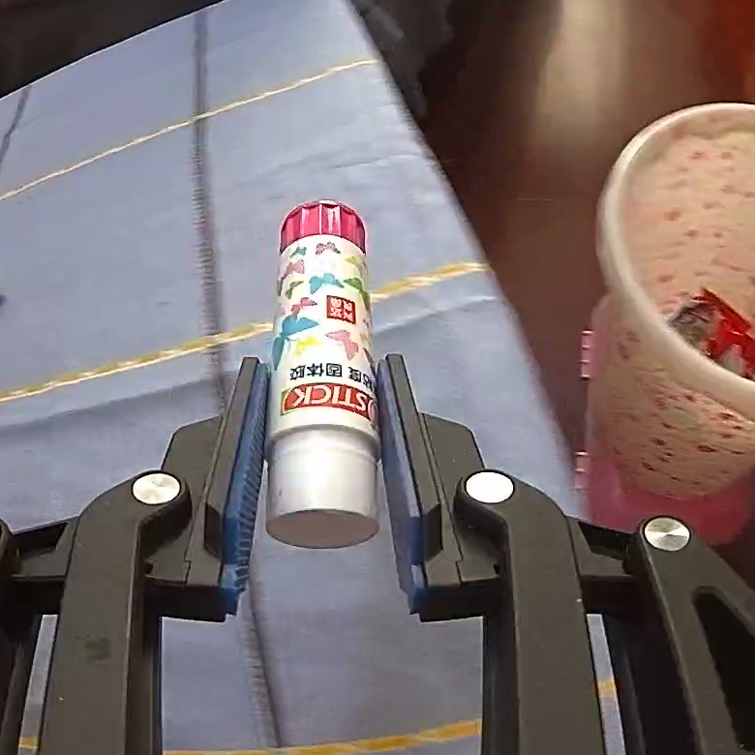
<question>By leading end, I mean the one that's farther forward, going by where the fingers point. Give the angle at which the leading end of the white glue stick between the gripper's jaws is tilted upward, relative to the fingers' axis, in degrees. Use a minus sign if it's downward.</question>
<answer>28</answer>
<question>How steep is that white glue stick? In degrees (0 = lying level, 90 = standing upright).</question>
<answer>5 degrees</answer>
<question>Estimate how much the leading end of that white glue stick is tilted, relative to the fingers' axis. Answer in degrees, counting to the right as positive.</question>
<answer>1</answer>
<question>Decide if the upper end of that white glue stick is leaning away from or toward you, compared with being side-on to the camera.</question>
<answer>Away</answer>
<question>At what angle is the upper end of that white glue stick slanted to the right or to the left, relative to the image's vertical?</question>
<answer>1 degree right</answer>
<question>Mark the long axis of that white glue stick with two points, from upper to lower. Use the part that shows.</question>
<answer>column 327, row 200 and column 324, row 549</answer>
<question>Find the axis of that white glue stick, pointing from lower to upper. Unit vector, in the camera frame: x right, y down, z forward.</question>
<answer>(-0.05, -0.84, 0.54)</answer>
